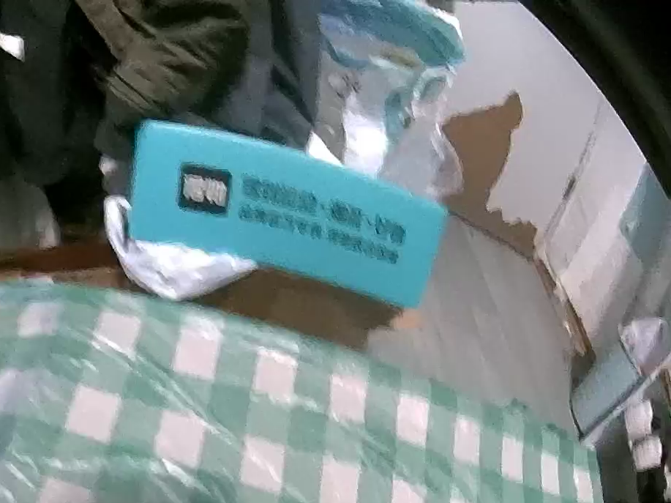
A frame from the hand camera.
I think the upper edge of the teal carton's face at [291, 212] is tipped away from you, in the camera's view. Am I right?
Nope
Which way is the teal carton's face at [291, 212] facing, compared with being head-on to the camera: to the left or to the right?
To the right
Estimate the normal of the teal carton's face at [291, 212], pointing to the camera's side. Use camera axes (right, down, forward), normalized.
[0.23, 0.31, -0.92]
